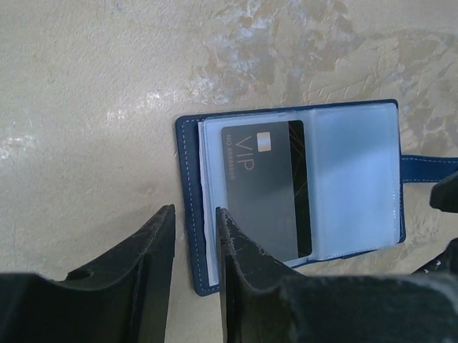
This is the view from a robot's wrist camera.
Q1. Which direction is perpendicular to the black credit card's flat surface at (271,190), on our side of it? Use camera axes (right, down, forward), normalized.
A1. [0.37, 0.08, -0.93]

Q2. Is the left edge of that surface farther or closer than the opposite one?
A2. Closer

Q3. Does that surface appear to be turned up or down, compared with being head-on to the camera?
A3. Down

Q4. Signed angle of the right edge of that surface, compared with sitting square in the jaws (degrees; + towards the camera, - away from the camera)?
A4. -17

